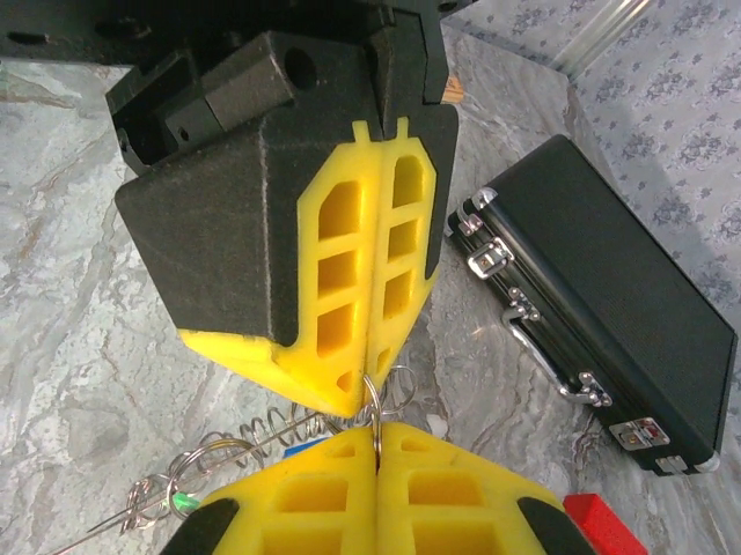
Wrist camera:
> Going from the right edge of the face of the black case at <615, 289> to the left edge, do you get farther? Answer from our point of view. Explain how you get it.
Normal (right, down, forward): (0.45, -0.44, -0.78)
Result: No.
